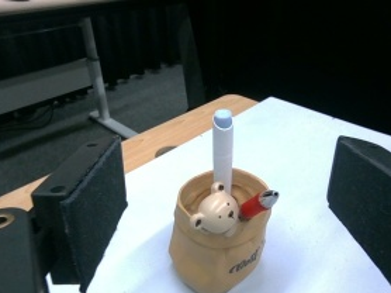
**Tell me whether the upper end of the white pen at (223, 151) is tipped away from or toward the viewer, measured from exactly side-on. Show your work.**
Ends: upper (222, 109); lower (223, 193)
Axis, lower to upper (right, down, forward): [-0.06, -0.81, -0.58]
Result: toward the viewer

